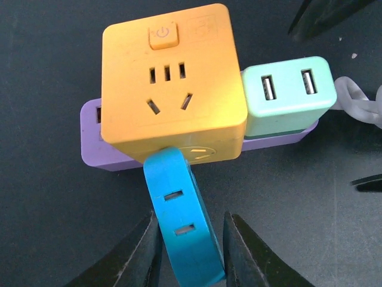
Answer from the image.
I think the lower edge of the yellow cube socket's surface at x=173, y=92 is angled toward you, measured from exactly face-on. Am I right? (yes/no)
Yes.

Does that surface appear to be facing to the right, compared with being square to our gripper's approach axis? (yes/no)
No.

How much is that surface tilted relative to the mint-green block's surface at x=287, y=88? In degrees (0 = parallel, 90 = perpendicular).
3°.

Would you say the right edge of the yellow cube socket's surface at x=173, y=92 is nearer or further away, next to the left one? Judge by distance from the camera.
Nearer.

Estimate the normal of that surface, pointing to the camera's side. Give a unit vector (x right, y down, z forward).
(-0.15, -0.22, -0.96)

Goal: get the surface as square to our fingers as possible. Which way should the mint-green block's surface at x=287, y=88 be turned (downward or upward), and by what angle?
Turn it 38° down.

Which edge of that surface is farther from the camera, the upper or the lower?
Upper.

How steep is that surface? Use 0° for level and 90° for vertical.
2°.

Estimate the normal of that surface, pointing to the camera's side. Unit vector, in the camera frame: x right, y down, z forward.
(-0.11, -0.22, -0.97)

